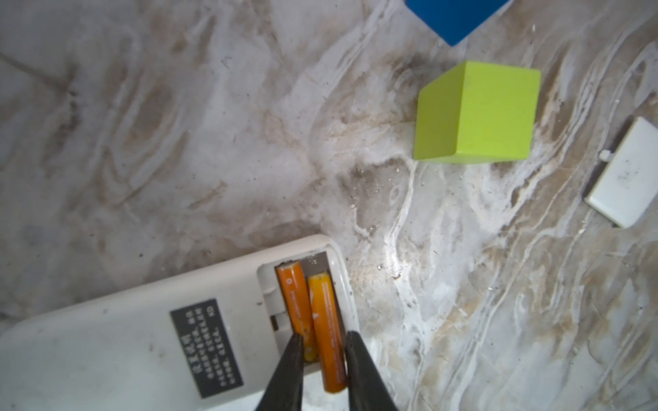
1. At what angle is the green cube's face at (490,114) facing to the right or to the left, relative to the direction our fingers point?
7° to the right
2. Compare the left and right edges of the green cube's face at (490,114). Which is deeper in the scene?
the right edge
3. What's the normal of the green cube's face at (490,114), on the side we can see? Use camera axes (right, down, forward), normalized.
[0.15, 0.10, -0.98]
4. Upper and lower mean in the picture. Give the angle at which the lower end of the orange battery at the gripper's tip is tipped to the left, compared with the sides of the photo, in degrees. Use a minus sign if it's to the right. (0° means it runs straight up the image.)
-9
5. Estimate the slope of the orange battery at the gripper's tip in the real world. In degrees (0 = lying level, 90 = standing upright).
16°
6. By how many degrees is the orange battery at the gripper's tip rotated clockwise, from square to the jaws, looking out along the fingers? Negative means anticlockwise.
-12
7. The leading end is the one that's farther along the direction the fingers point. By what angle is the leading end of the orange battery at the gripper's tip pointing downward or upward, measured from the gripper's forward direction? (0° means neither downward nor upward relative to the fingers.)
57° upward
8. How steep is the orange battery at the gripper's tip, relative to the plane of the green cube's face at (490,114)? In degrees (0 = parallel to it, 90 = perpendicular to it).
16°
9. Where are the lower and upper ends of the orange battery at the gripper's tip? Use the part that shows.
(337,392) and (318,273)
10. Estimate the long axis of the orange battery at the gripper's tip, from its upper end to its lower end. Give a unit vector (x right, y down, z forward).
[0.18, 0.97, -0.15]
